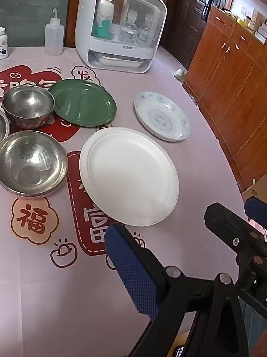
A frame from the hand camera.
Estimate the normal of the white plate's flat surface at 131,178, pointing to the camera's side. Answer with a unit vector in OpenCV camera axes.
(0.42, -0.50, -0.76)
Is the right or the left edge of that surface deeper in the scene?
the right edge
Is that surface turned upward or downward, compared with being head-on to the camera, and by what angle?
34 deg upward
